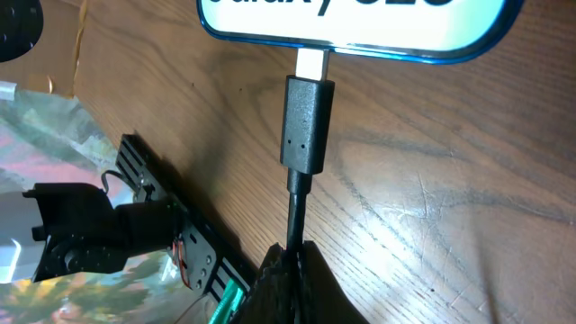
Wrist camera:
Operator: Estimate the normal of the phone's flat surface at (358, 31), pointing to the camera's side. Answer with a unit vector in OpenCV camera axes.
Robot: (-0.54, 0.23, -0.81)
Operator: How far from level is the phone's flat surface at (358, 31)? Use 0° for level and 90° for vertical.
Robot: 14°
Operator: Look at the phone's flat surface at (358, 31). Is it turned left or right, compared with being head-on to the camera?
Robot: left
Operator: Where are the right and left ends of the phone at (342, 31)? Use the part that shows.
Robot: (508, 41) and (198, 23)
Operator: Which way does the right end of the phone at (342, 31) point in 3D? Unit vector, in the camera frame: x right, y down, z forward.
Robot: (0.84, 0.27, -0.48)
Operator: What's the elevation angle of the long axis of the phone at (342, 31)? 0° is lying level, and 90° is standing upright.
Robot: 8°
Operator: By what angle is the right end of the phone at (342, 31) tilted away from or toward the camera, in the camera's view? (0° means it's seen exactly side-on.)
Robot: toward the camera by 29°
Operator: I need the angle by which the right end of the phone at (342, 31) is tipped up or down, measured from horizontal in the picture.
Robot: down by 3°
